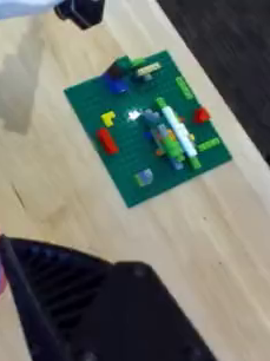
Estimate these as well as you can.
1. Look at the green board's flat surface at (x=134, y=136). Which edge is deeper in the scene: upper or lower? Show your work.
Normal (right, down, forward): (0.56, -0.27, -0.78)
Result: upper
